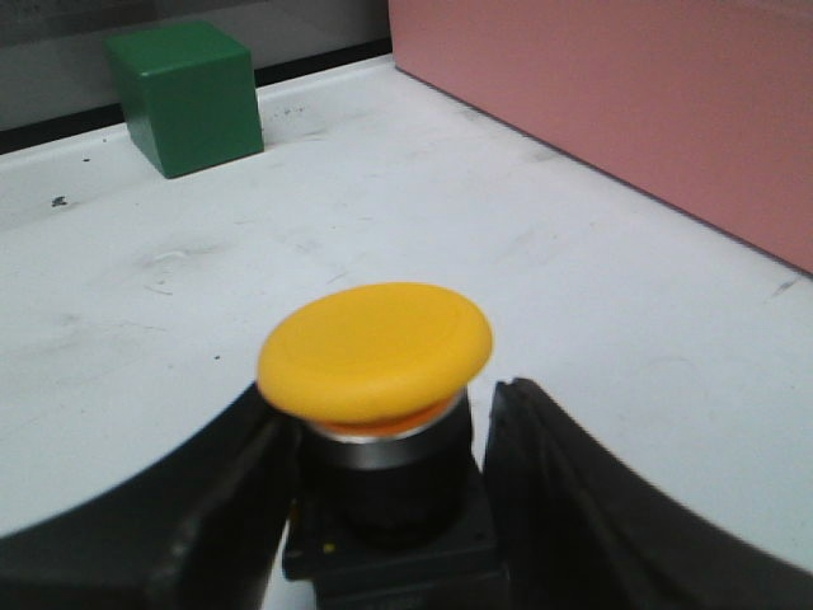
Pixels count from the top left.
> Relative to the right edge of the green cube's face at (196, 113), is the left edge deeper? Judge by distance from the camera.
No.
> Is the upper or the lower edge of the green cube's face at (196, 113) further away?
Lower.
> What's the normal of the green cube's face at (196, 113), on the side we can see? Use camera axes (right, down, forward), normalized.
(0.59, 0.55, -0.60)
